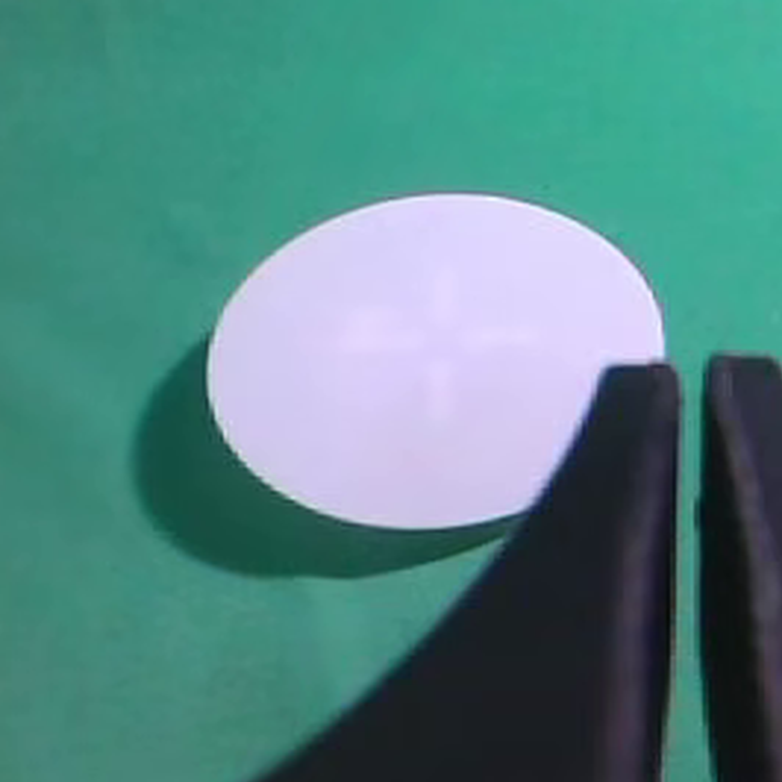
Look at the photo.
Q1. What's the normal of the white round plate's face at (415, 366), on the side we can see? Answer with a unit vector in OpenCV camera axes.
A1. (-0.12, -0.68, -0.72)

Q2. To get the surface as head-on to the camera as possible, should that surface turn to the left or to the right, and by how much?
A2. turn it 9 deg right

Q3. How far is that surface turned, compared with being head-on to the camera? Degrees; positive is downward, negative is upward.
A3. -44

